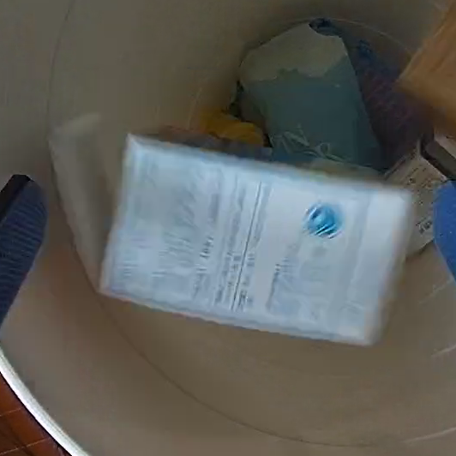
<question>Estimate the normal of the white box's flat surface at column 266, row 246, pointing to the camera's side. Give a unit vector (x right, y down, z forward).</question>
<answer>(0.00, 0.10, -0.99)</answer>
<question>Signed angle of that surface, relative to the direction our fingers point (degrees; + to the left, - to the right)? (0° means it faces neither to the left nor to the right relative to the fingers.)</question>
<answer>0</answer>
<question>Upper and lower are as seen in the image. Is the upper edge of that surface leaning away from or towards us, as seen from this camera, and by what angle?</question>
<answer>towards by 8 degrees</answer>
